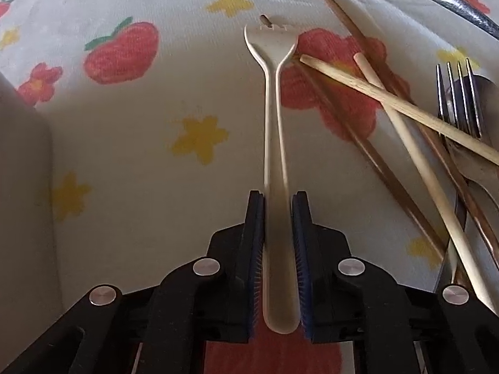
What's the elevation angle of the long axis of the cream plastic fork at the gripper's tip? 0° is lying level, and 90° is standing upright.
1°

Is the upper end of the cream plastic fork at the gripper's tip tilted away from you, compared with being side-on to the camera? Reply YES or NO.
YES

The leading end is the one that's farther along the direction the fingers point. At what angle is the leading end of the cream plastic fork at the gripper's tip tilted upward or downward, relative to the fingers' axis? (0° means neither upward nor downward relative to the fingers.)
Upward by 43°

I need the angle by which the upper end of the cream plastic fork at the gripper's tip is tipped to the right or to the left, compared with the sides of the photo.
To the left by 2°

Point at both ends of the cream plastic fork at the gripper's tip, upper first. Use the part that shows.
271,24 and 282,333

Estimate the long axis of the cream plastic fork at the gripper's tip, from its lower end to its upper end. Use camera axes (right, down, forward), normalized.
(0.00, -0.94, 0.34)

